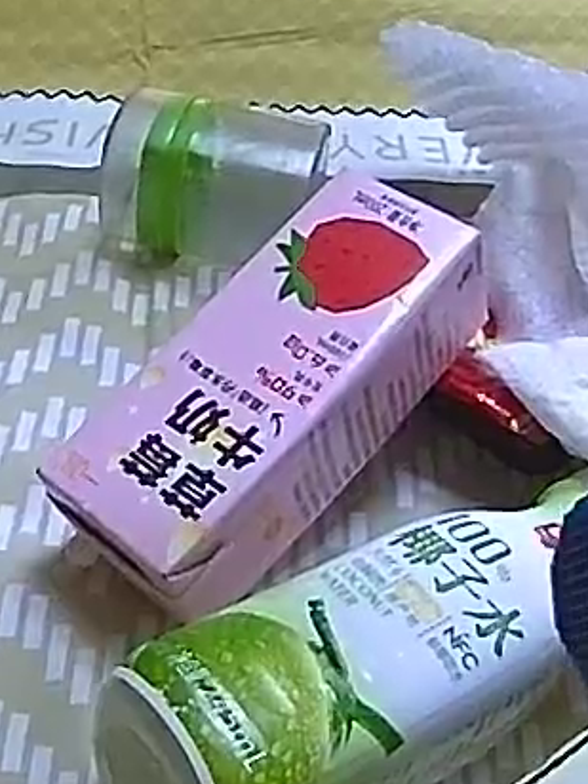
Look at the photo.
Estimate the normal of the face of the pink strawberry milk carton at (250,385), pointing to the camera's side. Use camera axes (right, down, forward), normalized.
[-0.16, -0.54, -0.82]
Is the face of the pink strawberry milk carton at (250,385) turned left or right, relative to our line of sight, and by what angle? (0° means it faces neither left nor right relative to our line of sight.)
13° left
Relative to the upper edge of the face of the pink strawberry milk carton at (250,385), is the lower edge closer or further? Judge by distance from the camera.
Closer
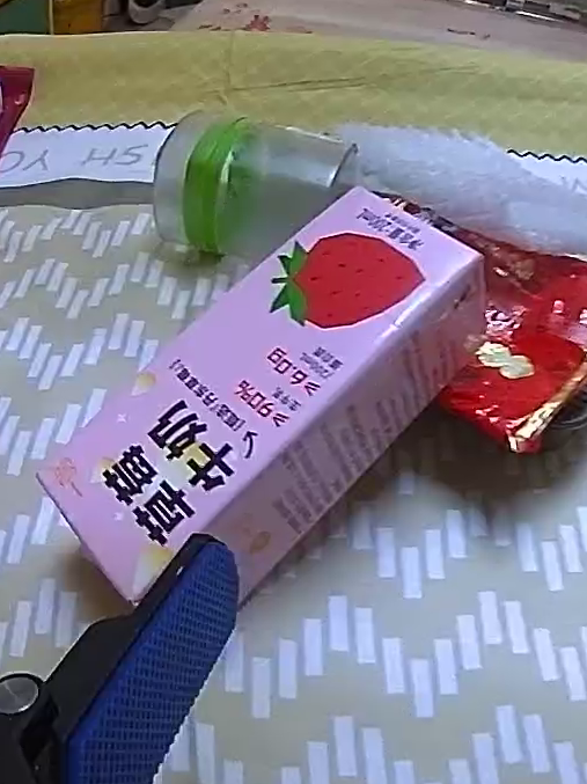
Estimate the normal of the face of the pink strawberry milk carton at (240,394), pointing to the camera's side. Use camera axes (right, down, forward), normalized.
[-0.25, -0.49, -0.83]
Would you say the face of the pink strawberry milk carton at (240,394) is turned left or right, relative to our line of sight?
Left
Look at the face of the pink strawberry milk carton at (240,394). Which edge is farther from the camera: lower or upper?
The upper edge
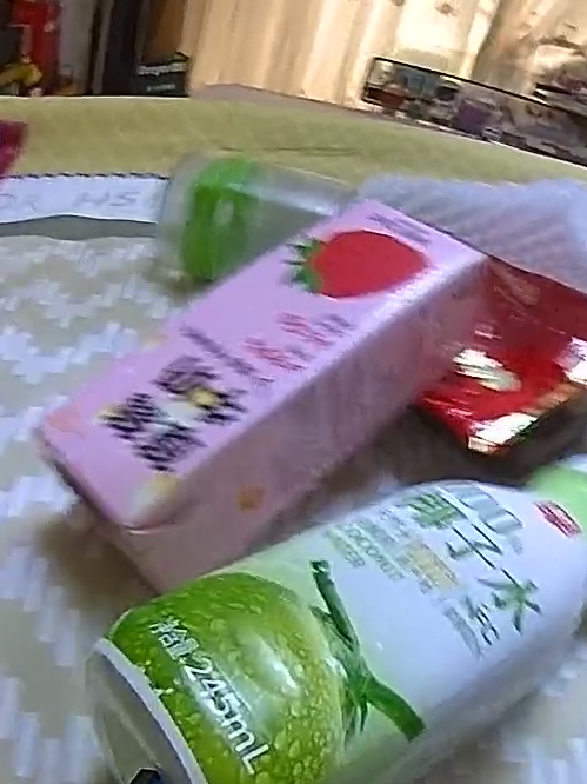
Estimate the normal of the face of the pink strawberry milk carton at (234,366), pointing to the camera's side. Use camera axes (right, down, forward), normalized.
[-0.12, -0.64, -0.76]
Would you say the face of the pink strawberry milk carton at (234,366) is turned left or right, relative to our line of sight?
Left
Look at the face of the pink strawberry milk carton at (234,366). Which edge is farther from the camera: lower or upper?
The upper edge
